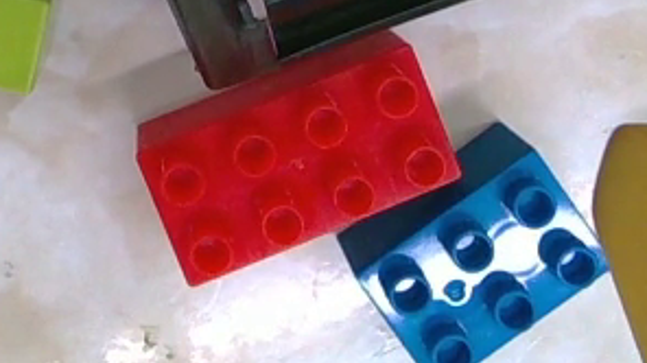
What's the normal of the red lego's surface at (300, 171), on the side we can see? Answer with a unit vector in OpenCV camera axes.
[0.19, 0.31, -0.93]
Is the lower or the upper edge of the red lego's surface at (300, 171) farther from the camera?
The lower edge.
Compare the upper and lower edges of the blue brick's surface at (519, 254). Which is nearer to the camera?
The upper edge.
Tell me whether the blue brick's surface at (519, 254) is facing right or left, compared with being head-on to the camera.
Right.
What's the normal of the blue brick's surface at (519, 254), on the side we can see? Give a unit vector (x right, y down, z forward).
[0.14, 0.30, -0.95]
